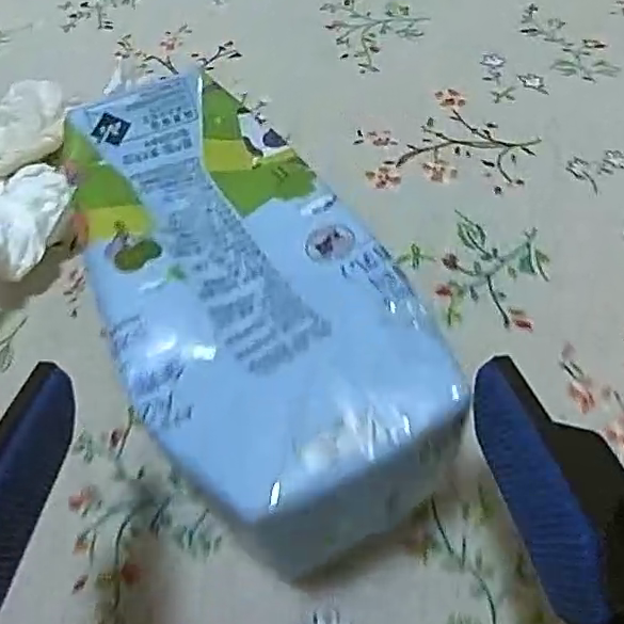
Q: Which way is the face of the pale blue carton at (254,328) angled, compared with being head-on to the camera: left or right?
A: left
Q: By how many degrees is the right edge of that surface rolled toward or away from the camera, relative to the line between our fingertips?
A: 7° toward
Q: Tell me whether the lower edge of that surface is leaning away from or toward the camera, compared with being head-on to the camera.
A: toward
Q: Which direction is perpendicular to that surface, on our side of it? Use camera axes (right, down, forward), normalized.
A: [-0.08, -0.56, -0.82]
